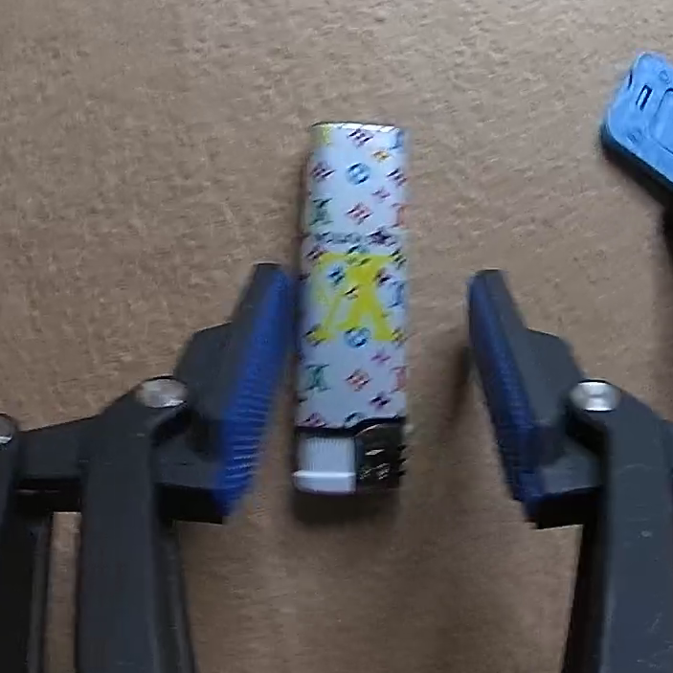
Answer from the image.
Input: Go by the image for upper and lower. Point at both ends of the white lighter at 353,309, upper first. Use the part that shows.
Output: 355,123 and 353,494
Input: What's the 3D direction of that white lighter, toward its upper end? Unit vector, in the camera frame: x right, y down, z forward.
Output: x=0.01, y=-1.00, z=0.05
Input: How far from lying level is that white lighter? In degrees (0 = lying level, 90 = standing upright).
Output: 1 degree.
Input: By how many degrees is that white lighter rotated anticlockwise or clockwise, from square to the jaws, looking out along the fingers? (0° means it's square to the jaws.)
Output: 0 degrees.
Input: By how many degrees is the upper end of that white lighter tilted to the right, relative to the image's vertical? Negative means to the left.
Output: 0
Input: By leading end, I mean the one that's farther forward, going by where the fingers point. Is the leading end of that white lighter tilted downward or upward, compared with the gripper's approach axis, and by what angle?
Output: Up by 52 degrees.
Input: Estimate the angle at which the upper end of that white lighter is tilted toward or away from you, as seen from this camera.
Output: Away by 6 degrees.
